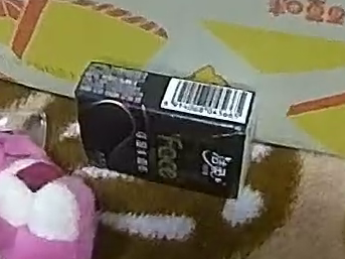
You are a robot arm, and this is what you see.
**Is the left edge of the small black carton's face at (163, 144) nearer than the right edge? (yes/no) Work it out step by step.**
Normal (right, down, forward): (-0.27, 0.73, -0.63)
Result: No

